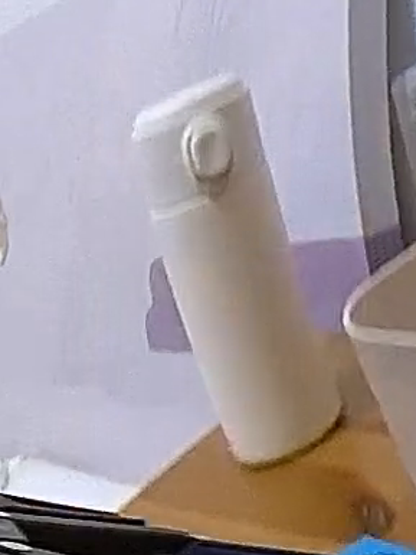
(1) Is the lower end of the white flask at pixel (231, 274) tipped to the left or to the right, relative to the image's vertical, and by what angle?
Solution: 17 degrees to the right.
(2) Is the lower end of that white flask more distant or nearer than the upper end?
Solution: More distant.
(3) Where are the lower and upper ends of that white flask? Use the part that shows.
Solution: (294, 453) and (183, 90)
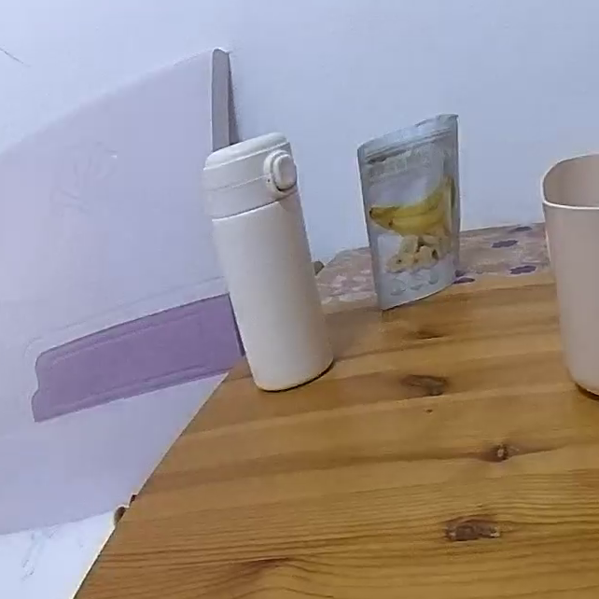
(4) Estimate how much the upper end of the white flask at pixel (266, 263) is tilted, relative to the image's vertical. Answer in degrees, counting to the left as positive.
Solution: 10
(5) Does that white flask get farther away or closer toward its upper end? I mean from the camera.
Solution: Closer.
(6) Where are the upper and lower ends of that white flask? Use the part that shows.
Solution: (248, 137) and (292, 389)
